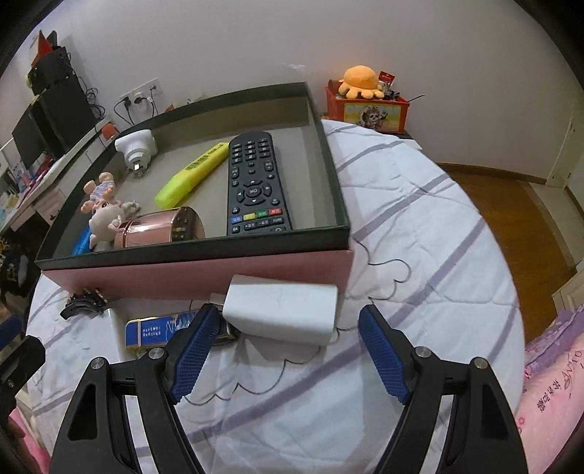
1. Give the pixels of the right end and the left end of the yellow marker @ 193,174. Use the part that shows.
229,145 and 158,206
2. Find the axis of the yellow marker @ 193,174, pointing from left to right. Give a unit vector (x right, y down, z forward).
x=0.46, y=-0.71, z=0.54
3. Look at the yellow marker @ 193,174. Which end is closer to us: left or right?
left
